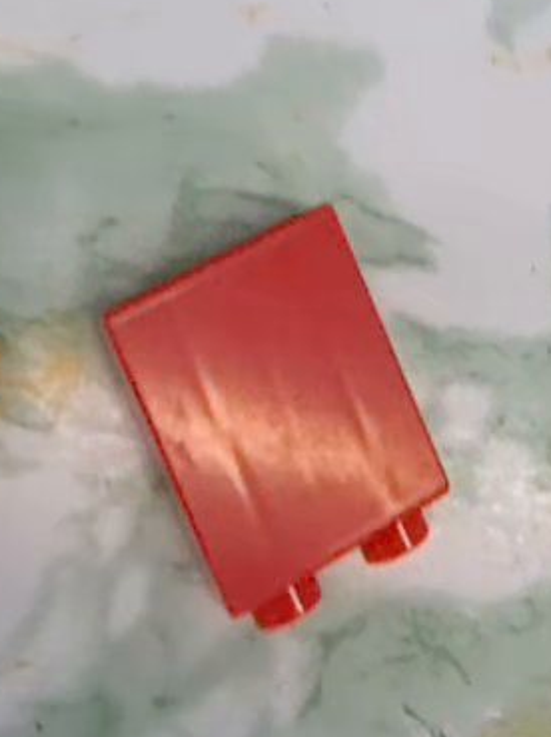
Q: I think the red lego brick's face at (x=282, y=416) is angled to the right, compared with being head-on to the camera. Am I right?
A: yes
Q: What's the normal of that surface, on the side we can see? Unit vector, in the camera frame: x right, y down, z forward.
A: x=0.23, y=0.05, z=-0.97
